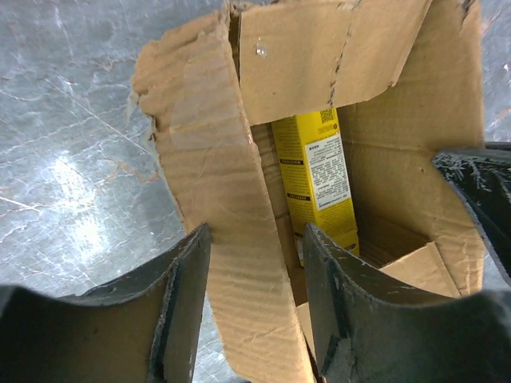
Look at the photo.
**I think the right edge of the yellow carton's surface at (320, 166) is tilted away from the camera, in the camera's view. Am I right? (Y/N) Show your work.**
Normal (right, down, forward): (0.35, 0.19, -0.92)
Result: Y

